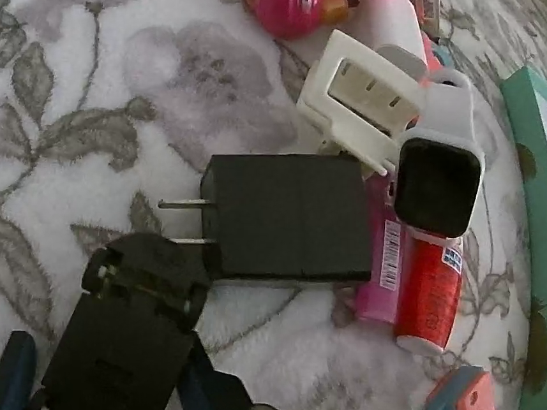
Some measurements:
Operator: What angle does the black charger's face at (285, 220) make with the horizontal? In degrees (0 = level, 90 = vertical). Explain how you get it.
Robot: Normal (right, down, forward): [0.27, -0.26, -0.93]
Up: [0.40, -0.28, -0.88]
Result: 8 deg.
